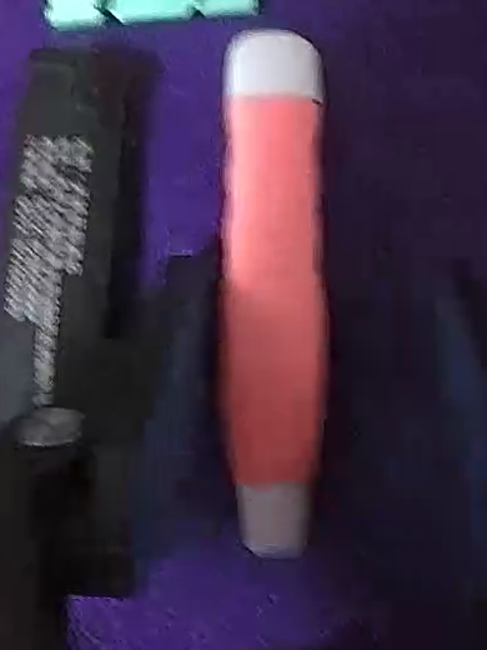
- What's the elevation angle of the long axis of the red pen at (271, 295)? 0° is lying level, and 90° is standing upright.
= 1 degree.
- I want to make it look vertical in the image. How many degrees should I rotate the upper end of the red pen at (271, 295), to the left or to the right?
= 0 degrees.
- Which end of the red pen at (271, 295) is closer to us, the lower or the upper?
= The lower end.
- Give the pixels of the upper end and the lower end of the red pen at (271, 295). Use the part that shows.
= (274, 31) and (271, 556)
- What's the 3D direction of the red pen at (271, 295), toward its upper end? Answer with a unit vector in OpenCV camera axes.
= [0.02, -0.99, 0.15]
